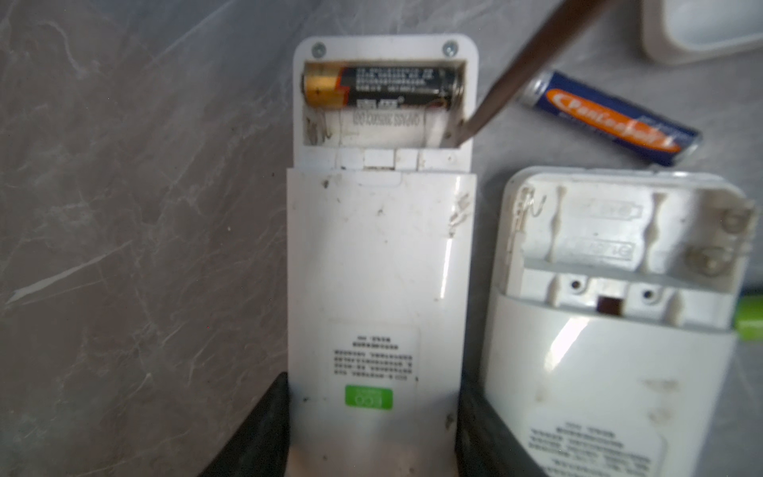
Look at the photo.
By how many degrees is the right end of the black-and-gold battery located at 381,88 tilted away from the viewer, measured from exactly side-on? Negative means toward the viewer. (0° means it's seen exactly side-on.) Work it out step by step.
Ends: right 461,88; left 302,87
Axis, left to right (right, down, forward): [1.00, 0.04, -0.02]
Result: -2
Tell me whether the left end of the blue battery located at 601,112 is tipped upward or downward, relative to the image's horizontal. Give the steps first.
Ends: left 528,80; right 691,152
Result: Upward.
